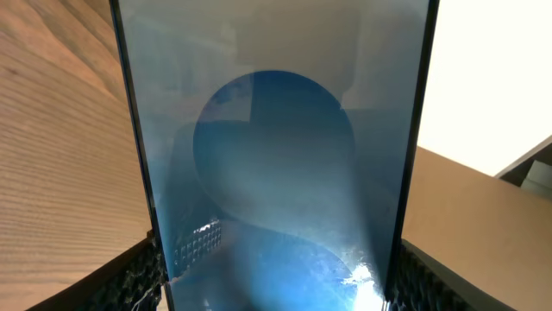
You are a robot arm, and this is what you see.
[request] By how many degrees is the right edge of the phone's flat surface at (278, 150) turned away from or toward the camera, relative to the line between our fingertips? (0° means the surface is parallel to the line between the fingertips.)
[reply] 2° toward the camera
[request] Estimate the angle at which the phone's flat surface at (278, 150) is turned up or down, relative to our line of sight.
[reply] 18° down
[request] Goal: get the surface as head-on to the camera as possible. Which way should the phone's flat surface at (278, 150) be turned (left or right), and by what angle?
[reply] turn it 2° right
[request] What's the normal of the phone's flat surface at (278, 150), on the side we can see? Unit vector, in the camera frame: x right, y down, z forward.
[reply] (-0.04, 0.33, -0.94)
